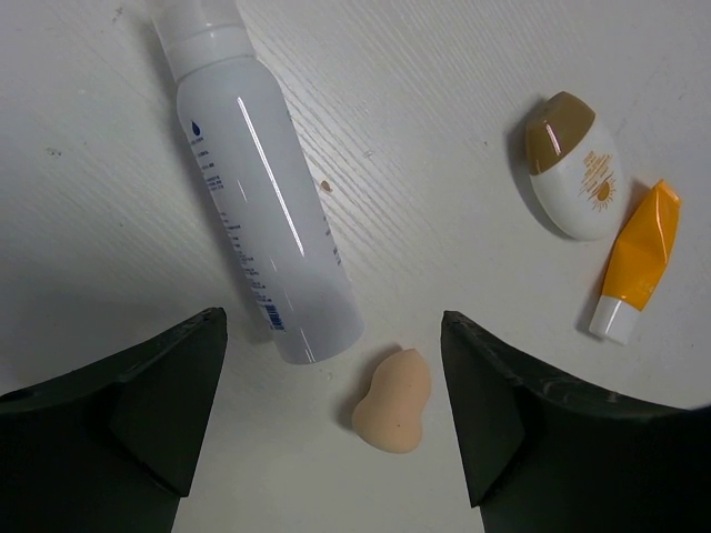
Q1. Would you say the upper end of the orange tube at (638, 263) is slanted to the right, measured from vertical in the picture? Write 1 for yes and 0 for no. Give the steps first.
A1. Ends: upper (671, 182); lower (607, 338)
Result: 1

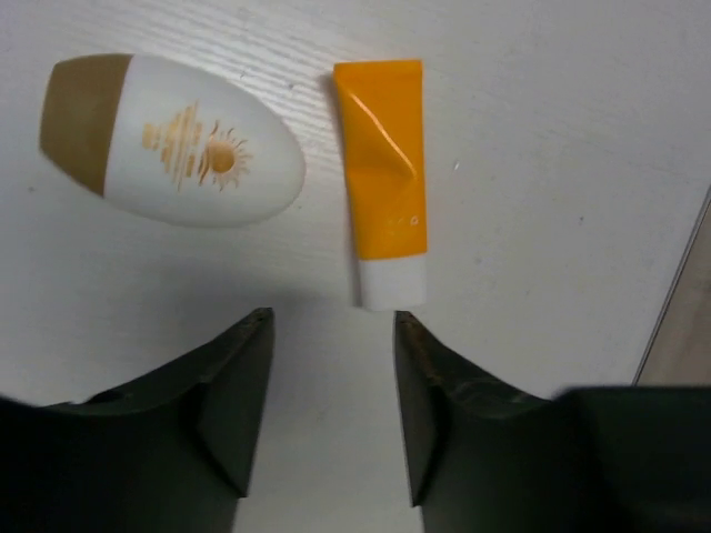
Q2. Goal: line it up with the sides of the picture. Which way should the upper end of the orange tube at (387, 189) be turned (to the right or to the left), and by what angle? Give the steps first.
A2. Ends: upper (375, 59); lower (397, 308)
Result: Turn it to the right by 5°.

